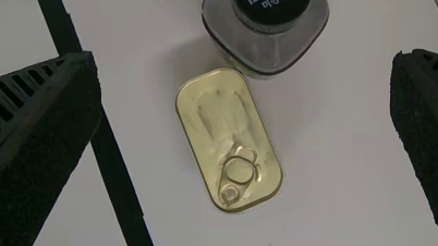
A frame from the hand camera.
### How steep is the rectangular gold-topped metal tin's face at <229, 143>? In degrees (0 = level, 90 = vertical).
3 deg

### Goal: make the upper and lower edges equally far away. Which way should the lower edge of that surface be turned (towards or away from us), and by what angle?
turn it towards us by 7 deg

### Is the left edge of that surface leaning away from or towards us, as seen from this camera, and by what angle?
away from us by 3 deg

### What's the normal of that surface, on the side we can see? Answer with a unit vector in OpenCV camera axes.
(-0.08, 0.08, -0.99)

